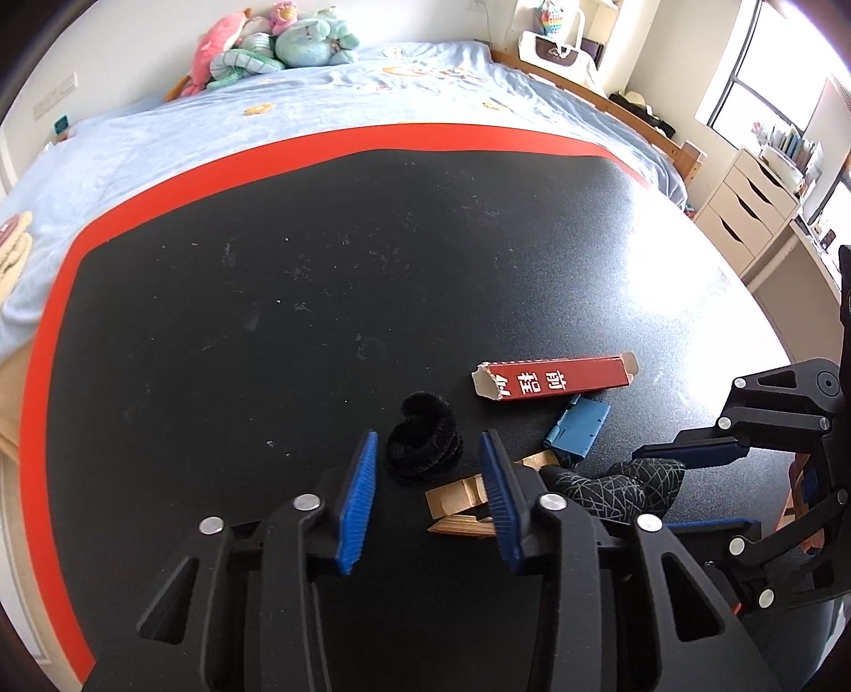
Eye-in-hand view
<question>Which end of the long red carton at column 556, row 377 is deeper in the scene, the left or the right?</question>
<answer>the right end</answer>
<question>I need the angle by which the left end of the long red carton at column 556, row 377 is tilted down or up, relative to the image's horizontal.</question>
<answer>4 deg down</answer>
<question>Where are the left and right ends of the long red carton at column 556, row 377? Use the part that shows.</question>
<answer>column 472, row 382 and column 638, row 371</answer>
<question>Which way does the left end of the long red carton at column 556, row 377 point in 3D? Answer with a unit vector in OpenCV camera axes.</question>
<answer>x=-0.99, y=0.02, z=-0.17</answer>
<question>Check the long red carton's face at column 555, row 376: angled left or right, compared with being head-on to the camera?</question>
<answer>right</answer>
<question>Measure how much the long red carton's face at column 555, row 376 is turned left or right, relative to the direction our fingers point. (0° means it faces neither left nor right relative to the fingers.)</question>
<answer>10 deg right</answer>
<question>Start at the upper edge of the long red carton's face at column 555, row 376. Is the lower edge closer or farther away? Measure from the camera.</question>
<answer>closer</answer>
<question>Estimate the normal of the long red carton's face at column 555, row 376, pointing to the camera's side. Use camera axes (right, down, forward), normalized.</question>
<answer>x=0.13, y=-0.47, z=-0.87</answer>
